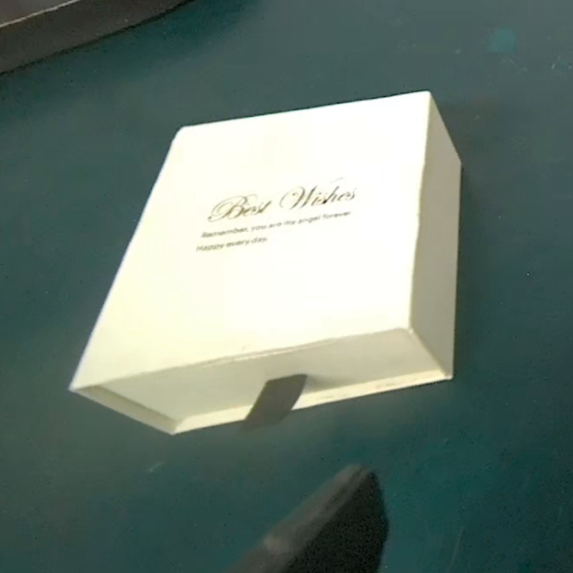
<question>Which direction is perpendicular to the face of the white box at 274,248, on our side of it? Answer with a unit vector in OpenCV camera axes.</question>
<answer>(-0.44, -0.49, -0.76)</answer>
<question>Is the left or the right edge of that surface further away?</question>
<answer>the left edge</answer>
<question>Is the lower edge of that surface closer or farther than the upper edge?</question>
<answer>closer</answer>
